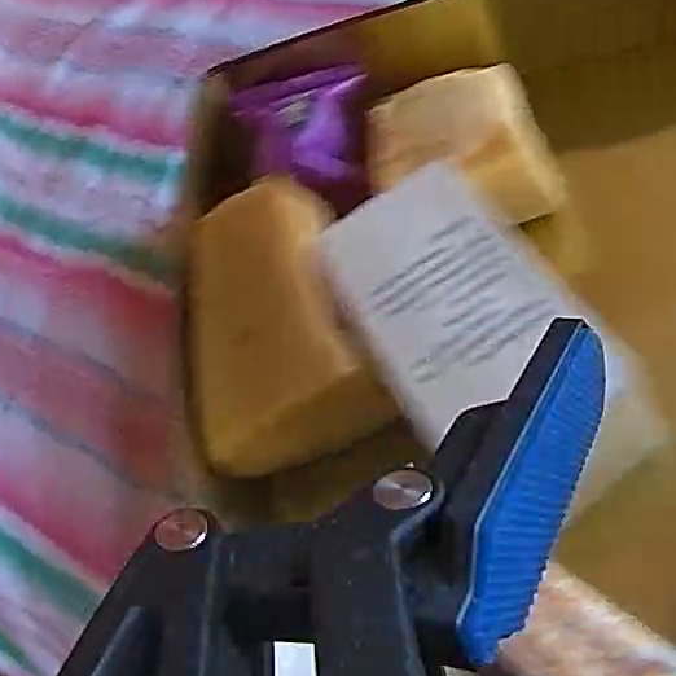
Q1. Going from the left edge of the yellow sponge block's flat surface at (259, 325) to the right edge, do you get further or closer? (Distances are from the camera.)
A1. Closer

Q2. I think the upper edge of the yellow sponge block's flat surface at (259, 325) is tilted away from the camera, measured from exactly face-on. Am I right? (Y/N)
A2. Y

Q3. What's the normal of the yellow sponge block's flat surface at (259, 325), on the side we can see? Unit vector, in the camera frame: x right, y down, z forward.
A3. x=-0.45, y=-0.35, z=-0.82

